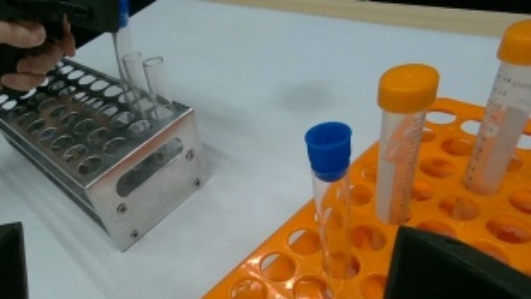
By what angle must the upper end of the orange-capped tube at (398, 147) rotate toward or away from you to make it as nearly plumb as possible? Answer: turn it away from me by 2°
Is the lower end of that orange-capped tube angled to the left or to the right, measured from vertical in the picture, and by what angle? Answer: left by 7°
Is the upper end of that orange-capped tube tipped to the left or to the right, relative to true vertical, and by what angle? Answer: left by 4°
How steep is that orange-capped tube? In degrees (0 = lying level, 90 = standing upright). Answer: 86°
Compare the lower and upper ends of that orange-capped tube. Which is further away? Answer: lower
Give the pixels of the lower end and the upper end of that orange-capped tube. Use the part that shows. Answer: (388, 223) and (409, 65)
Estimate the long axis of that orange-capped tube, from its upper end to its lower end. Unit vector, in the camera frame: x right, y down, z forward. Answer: x=0.16, y=0.75, z=0.65
